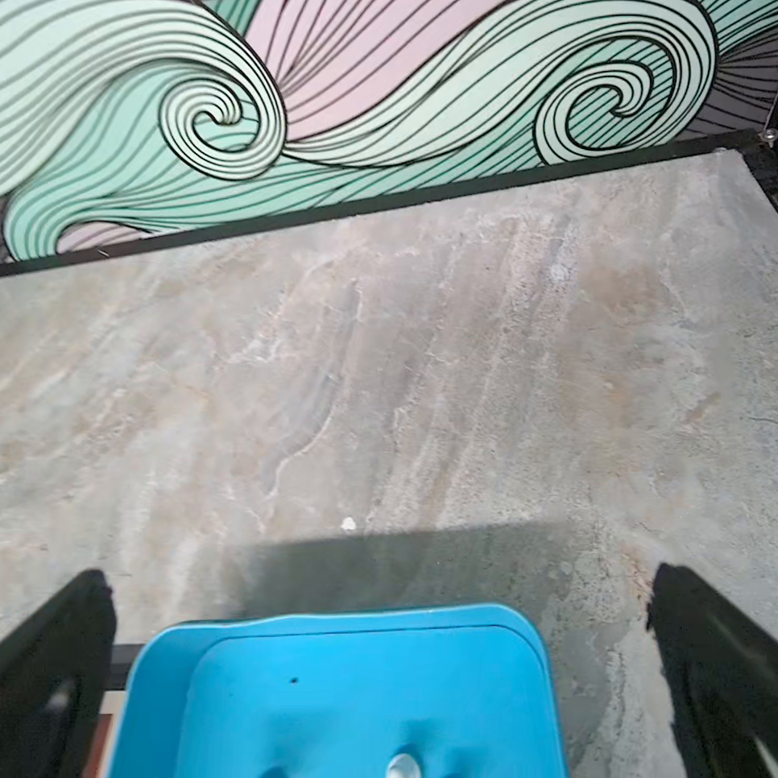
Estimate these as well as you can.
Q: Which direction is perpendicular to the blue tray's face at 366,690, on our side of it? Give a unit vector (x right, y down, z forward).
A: x=-0.19, y=-0.50, z=-0.85
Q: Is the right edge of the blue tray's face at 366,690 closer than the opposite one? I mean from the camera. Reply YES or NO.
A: YES
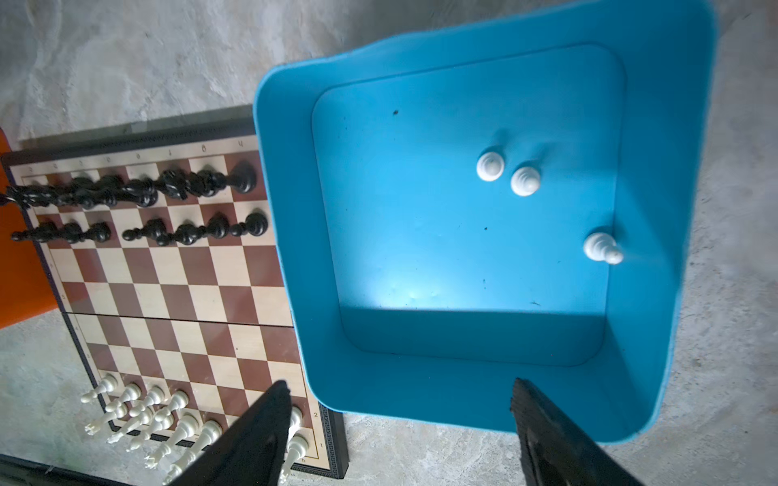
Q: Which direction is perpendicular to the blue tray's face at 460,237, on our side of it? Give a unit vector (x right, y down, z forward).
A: x=-0.25, y=0.27, z=-0.93
